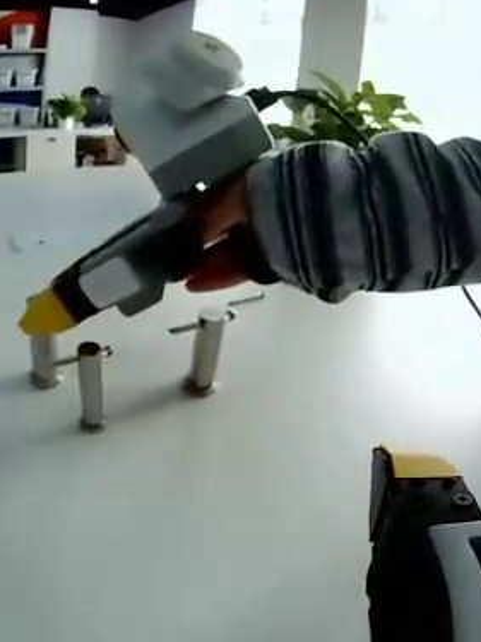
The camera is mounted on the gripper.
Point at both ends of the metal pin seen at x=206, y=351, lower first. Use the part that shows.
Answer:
x=197, y=396 and x=215, y=306
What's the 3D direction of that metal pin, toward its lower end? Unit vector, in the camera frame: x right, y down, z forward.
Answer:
x=-0.19, y=0.84, z=0.50
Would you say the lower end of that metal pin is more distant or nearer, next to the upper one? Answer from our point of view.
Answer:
more distant
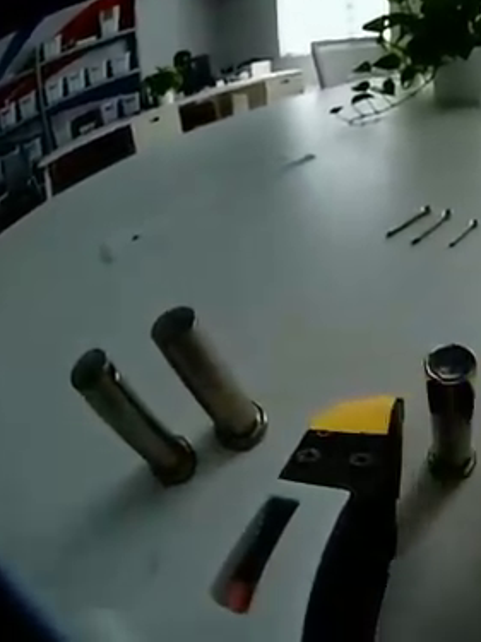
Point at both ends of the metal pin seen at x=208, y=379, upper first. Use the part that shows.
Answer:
x=167, y=311 and x=256, y=443
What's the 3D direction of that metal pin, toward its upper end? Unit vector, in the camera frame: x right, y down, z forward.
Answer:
x=-0.35, y=-0.74, z=-0.57
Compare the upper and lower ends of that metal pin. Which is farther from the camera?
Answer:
the lower end
